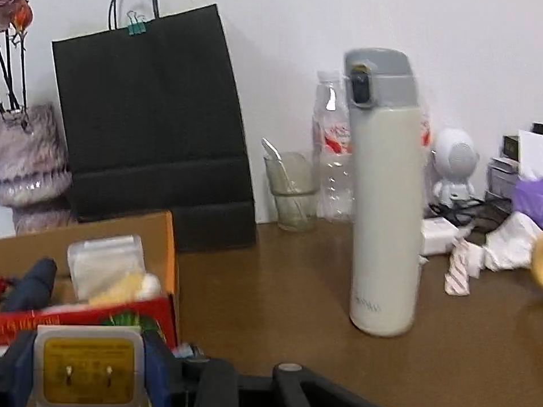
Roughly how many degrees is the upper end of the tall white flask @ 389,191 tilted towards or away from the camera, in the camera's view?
towards by 18°

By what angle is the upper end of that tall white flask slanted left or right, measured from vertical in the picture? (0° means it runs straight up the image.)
left by 1°

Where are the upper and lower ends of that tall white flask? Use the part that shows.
375,48 and 380,335

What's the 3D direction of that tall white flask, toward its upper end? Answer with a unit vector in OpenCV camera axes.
x=-0.09, y=-0.95, z=-0.30

